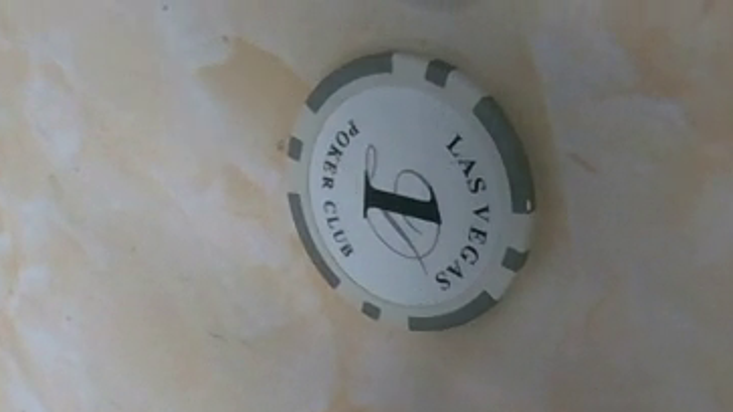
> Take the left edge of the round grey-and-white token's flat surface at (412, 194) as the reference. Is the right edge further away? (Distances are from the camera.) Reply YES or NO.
NO
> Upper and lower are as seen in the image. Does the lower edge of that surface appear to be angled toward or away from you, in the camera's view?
Away
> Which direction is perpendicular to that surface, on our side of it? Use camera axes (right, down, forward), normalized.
x=-0.50, y=0.23, z=-0.83
